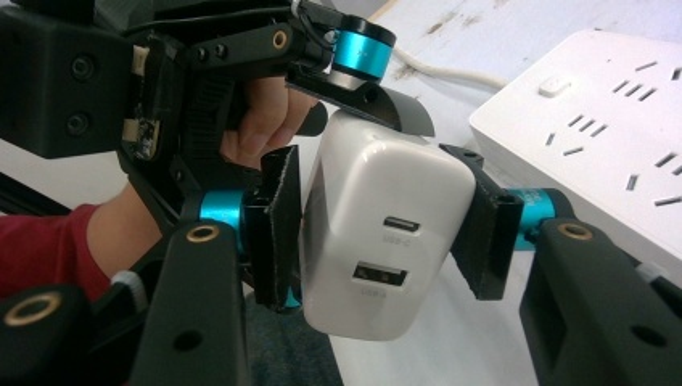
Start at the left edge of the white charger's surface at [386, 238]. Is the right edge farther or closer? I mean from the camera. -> Farther.
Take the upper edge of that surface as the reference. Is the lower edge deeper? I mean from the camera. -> Yes.
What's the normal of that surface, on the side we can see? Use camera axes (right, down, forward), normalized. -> (0.08, 0.31, -0.95)
